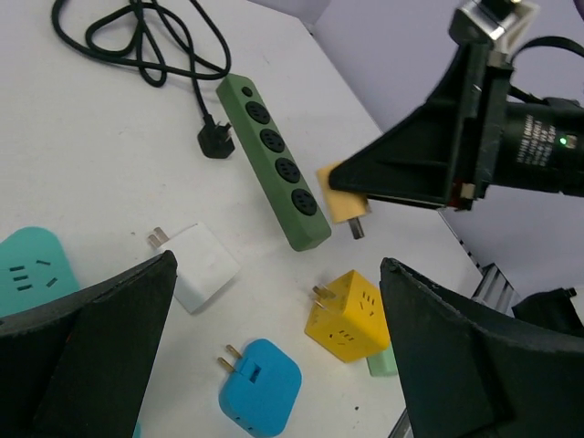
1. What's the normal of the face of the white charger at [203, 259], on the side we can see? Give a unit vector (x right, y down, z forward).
x=0.61, y=-0.50, z=-0.61
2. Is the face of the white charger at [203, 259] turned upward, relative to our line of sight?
yep
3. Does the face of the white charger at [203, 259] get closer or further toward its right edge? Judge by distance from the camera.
further
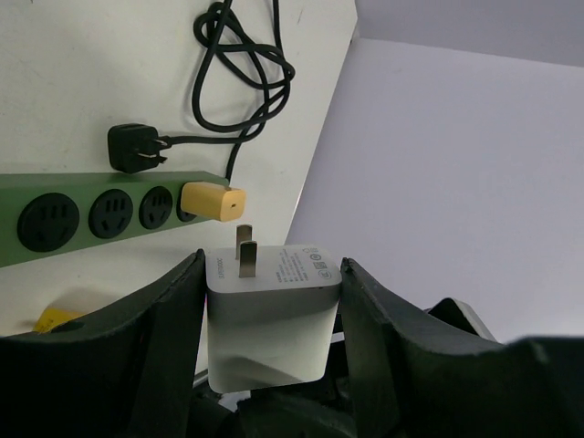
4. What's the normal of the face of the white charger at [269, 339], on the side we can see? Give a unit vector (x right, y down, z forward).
x=0.23, y=0.48, z=-0.85
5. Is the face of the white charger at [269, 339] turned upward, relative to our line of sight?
nope
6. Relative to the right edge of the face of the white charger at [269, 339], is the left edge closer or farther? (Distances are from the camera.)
closer
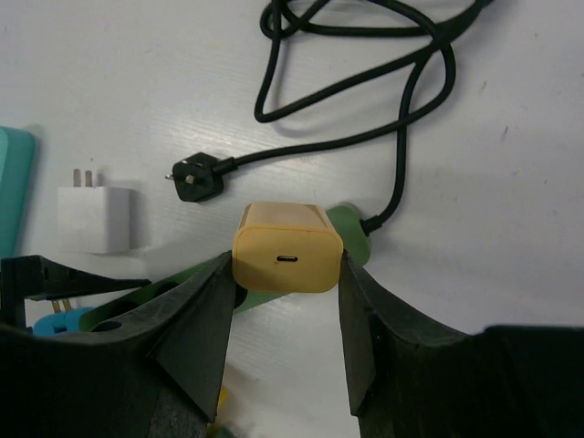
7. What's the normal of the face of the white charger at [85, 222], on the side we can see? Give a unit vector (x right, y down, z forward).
x=-0.22, y=0.03, z=-0.97
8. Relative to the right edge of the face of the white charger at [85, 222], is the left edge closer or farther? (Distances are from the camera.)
farther
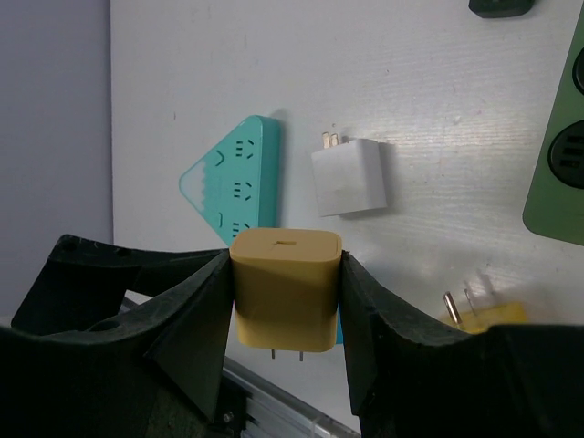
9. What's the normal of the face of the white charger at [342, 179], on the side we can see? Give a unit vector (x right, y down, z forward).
x=-0.66, y=0.06, z=-0.75
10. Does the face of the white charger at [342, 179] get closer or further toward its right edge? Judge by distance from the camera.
closer
